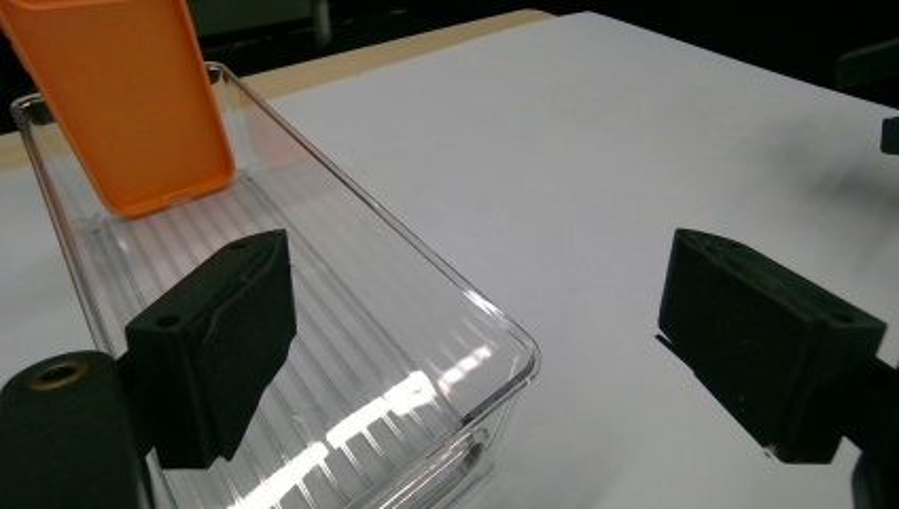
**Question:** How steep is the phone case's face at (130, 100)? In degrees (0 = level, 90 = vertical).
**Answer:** 83 deg

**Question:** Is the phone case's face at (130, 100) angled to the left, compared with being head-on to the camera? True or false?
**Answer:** False

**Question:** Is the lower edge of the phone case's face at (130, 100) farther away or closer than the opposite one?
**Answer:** Farther away

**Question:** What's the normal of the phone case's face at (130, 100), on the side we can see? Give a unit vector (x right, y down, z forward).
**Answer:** (0.62, 0.49, -0.61)

